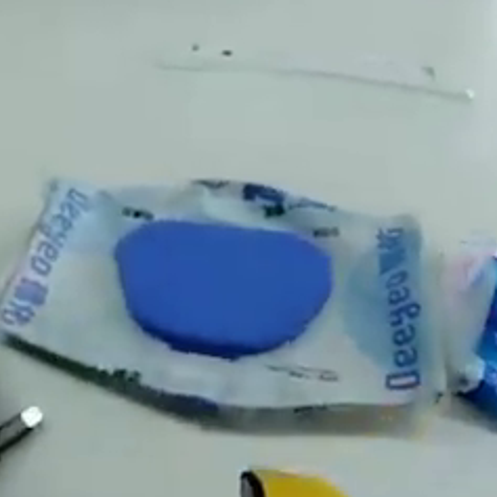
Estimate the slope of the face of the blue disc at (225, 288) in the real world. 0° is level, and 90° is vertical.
1°
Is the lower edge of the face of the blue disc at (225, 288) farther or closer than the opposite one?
closer
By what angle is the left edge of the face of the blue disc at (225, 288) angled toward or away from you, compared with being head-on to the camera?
toward by 1°
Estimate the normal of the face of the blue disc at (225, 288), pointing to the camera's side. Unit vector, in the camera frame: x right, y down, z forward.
(0.04, -0.66, -0.75)
